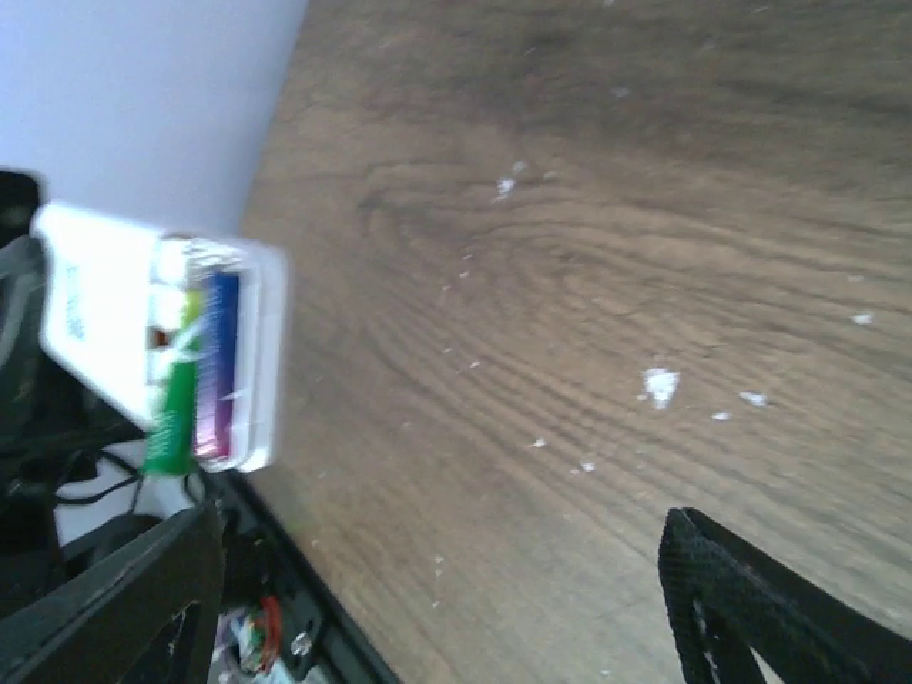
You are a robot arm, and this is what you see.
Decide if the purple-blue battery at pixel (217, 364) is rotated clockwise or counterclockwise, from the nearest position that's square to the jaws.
Clockwise

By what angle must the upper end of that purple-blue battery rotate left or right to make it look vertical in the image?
Turn it 4° left

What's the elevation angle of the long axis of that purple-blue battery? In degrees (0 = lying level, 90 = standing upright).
8°

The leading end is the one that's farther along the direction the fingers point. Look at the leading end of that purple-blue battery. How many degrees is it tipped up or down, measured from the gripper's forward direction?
74° up

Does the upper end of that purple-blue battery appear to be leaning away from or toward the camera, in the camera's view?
Toward the camera

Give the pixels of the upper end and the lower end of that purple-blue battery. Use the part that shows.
(224, 270) and (210, 459)

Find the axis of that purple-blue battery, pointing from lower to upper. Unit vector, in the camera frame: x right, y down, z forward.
[0.15, -0.98, -0.16]

